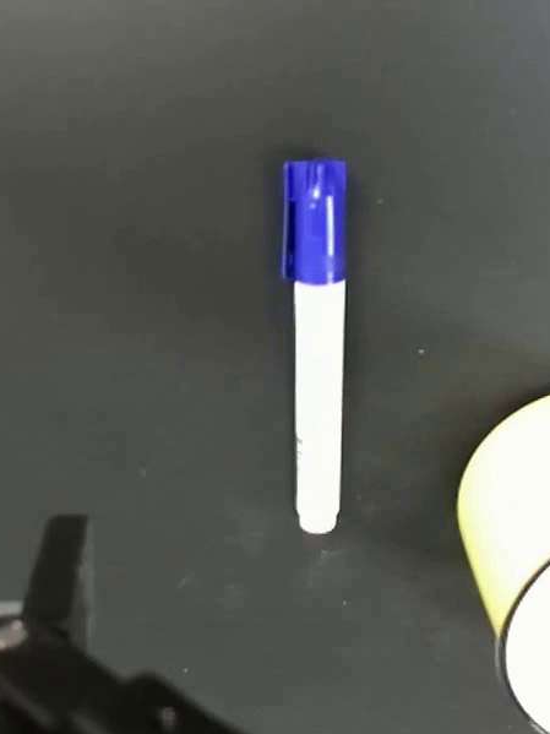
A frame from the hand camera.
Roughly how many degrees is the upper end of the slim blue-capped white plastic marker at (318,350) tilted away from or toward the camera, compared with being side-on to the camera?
24 degrees toward the camera

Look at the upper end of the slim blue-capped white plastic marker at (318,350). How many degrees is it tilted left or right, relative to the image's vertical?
1 degree left

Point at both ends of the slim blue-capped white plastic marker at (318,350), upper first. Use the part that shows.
(314,159) and (321,532)

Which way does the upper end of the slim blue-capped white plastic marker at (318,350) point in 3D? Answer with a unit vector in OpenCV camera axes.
[-0.04, -0.91, -0.40]

